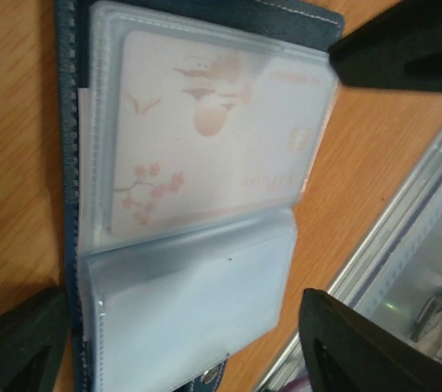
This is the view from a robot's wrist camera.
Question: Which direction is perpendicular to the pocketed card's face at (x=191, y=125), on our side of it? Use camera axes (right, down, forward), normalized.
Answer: (0.65, 0.39, -0.65)

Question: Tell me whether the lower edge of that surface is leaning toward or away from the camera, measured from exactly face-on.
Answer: Away from the camera

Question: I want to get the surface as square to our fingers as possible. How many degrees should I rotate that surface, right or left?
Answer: Turn it left by 35 deg

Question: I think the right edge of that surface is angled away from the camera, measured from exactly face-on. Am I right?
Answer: Yep

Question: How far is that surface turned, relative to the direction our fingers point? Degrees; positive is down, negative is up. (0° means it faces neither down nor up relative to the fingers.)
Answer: 2

